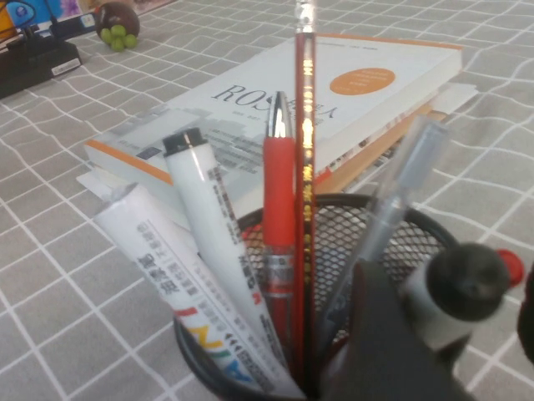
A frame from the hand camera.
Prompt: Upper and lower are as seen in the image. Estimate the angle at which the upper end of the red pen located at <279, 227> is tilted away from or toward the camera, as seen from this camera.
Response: toward by 8 degrees

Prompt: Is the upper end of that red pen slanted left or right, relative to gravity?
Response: right

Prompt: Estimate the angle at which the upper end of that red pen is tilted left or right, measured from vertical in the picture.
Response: left by 1 degree

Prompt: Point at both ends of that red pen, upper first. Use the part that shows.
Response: <277, 92> and <281, 366>

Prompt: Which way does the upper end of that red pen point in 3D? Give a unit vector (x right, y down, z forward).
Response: x=-0.02, y=-1.00, z=-0.07

